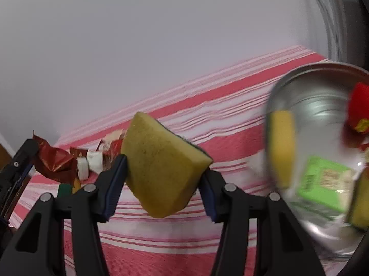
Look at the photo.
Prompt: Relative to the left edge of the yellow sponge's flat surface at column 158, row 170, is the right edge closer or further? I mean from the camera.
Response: Closer.

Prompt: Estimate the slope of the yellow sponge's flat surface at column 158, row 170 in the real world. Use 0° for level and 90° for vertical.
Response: 45 degrees.

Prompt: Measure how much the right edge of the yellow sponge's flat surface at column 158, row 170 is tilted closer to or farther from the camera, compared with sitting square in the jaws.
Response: Closer to the camera by 38 degrees.

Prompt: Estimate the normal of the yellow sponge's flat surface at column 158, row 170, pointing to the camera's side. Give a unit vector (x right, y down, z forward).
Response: x=-0.49, y=0.03, z=-0.87

